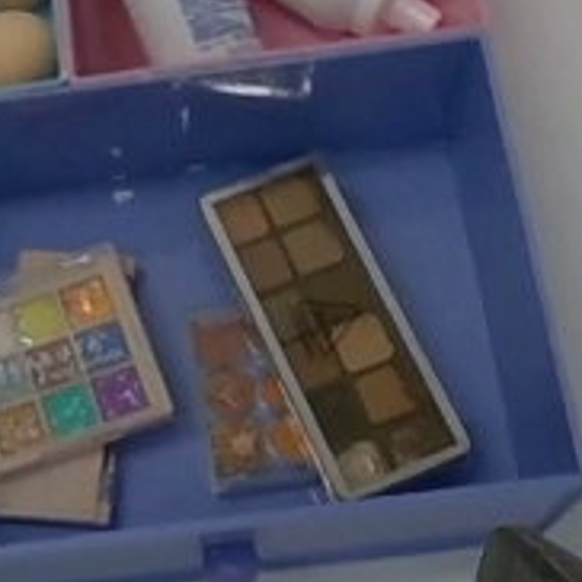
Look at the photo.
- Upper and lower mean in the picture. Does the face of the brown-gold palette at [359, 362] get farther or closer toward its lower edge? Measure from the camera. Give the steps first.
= Normal (right, down, forward): (0.06, -0.41, -0.91)
Result: closer
